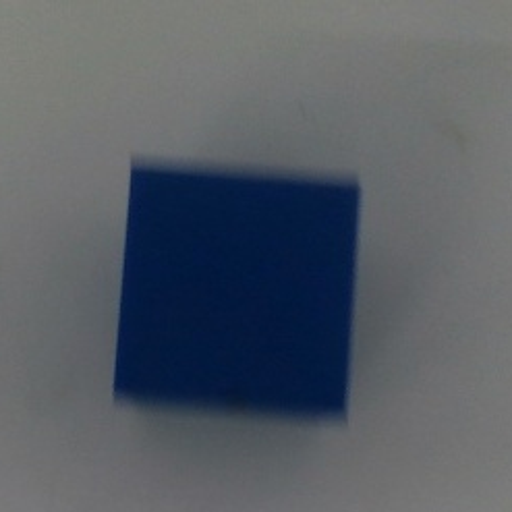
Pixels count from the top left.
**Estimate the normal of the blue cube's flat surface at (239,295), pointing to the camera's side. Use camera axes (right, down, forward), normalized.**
x=0.08, y=-0.20, z=-0.98

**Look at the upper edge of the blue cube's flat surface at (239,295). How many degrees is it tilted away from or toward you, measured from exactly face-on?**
Away from me by 9°

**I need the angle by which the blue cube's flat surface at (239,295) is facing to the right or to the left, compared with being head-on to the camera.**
To the right by 3°

